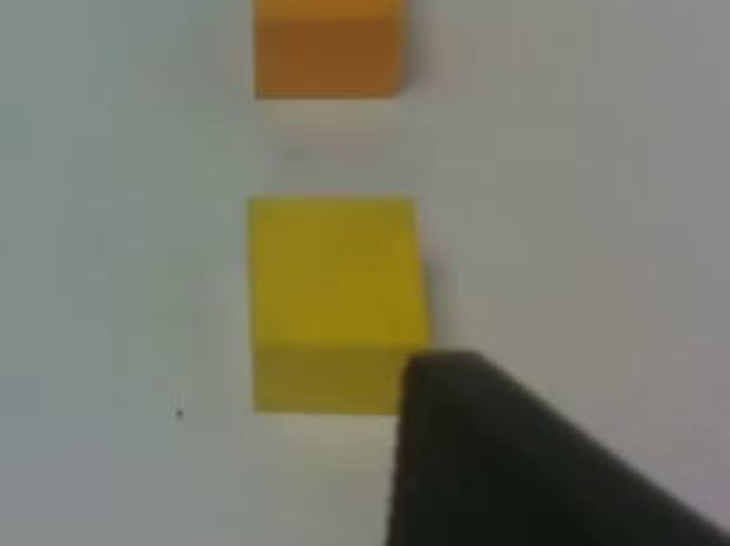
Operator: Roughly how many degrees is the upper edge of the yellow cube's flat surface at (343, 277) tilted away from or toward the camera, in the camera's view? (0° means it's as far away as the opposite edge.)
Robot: away by 29 deg
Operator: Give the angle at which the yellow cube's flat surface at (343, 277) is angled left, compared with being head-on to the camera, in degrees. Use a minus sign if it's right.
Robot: -4
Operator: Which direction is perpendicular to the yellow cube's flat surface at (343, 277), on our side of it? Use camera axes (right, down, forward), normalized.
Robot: (0.07, -0.48, -0.87)
